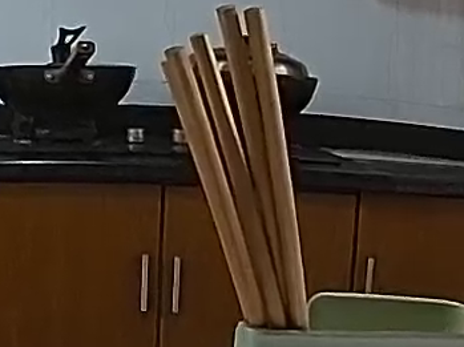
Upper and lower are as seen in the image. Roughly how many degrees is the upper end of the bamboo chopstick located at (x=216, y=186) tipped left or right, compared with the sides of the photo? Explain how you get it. Ends: upper (x=169, y=47); lower (x=258, y=327)
Result: left by 18 degrees
